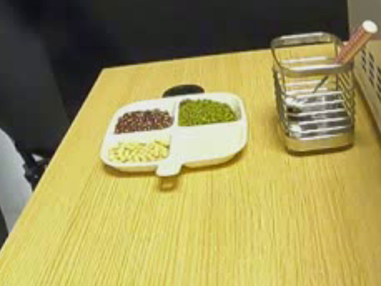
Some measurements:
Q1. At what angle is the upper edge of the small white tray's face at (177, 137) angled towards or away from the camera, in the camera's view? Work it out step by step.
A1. Normal (right, down, forward): (-0.11, -0.84, -0.53)
Result: 59 degrees away

